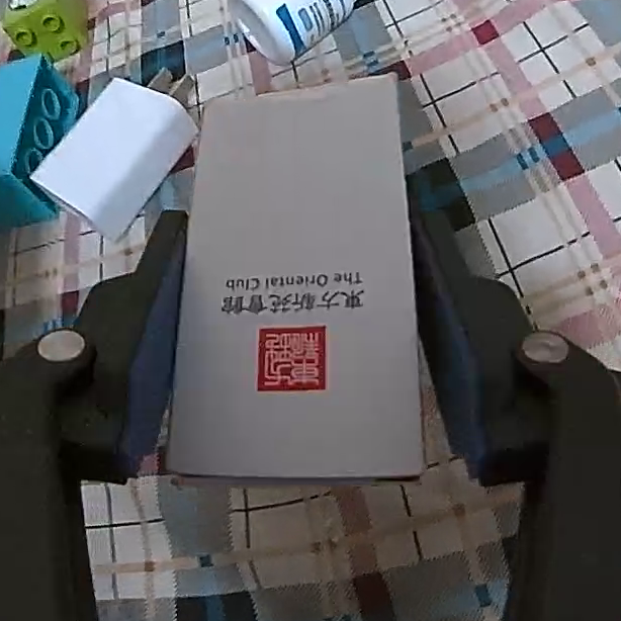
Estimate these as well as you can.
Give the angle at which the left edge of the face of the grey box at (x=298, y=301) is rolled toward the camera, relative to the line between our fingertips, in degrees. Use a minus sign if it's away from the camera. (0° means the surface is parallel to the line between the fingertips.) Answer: -10
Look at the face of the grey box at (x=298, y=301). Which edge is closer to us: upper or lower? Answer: Lower
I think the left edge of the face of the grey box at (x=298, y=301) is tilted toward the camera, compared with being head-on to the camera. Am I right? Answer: No
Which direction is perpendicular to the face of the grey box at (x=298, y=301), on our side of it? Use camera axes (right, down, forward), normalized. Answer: [-0.15, -0.34, -0.93]
